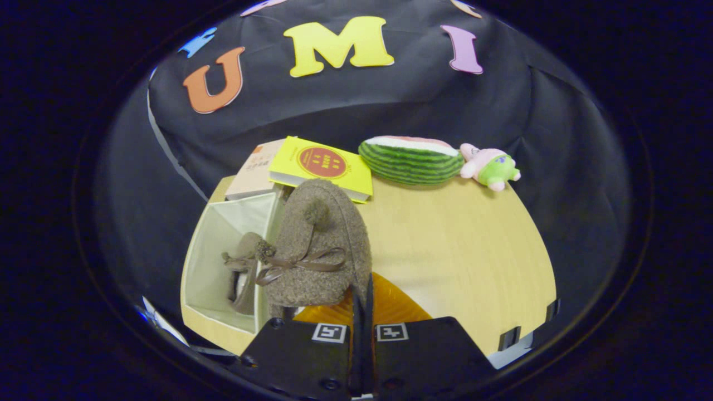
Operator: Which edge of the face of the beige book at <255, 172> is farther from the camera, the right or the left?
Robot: the left edge
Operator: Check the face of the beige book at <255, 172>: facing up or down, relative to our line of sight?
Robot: up
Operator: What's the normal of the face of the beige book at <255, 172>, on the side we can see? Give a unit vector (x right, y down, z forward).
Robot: (-0.08, -0.63, -0.77)
